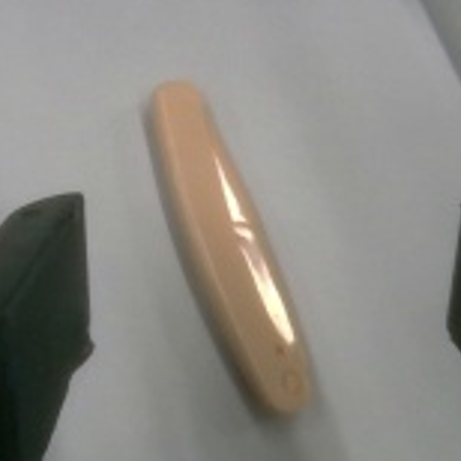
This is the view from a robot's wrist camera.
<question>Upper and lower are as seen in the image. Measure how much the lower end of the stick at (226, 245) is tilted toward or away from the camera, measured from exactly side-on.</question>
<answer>14° toward.</answer>
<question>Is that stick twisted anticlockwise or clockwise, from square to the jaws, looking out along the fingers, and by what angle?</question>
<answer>24° anticlockwise.</answer>
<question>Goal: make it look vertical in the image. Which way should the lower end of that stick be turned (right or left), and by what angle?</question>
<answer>Turn it 20° left.</answer>
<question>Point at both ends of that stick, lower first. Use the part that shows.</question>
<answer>(288, 415) and (166, 82)</answer>
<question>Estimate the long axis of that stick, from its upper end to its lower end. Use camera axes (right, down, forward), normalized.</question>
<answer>(0.34, 0.91, -0.24)</answer>
